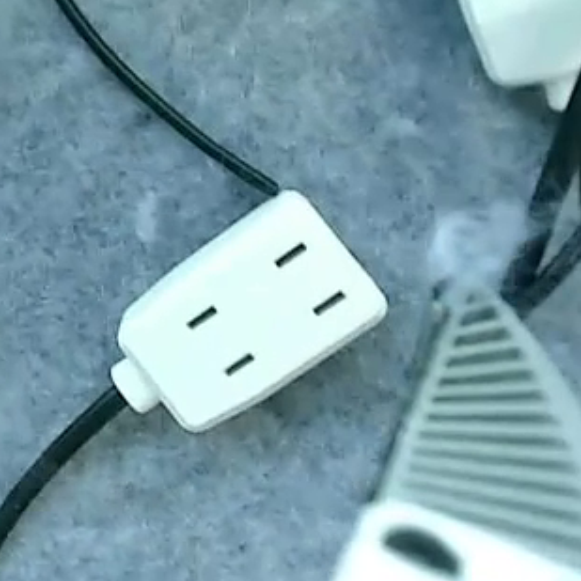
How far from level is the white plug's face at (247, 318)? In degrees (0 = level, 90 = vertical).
2°
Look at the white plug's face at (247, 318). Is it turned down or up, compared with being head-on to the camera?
down
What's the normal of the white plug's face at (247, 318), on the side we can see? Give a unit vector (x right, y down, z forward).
(0.08, 0.25, -0.97)
